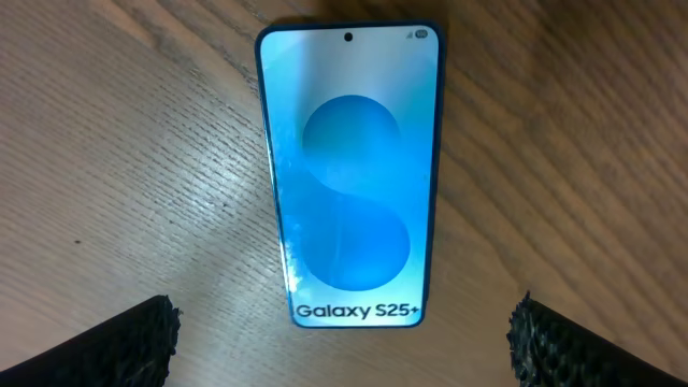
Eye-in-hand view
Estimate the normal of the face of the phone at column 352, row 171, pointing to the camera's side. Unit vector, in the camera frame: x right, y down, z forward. x=-0.01, y=0.41, z=-0.91
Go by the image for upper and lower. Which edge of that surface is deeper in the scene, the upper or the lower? lower
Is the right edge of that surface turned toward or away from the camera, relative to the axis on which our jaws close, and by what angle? 0°
